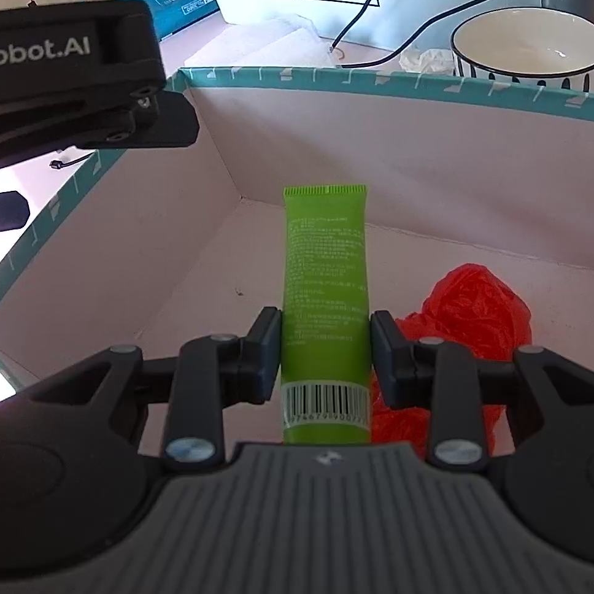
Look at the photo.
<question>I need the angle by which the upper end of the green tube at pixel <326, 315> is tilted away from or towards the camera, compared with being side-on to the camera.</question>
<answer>Away by 20 deg.</answer>
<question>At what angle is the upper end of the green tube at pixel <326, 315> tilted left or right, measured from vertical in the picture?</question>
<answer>0 deg.</answer>
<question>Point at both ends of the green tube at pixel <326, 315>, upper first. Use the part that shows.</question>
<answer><325, 185> and <326, 444></answer>
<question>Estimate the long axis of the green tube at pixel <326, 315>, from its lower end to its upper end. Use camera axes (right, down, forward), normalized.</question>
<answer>[0.02, -0.93, 0.36]</answer>
